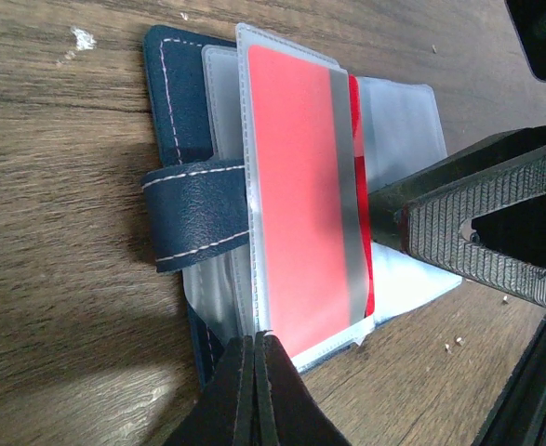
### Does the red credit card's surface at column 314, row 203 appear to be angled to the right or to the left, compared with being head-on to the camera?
Right.

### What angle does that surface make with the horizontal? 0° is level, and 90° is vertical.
7°.

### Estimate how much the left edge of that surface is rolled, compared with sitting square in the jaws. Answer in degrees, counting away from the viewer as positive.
-41

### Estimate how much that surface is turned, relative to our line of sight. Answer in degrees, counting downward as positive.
-5

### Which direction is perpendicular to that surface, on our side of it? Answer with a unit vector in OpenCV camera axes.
x=0.70, y=-0.02, z=-0.72

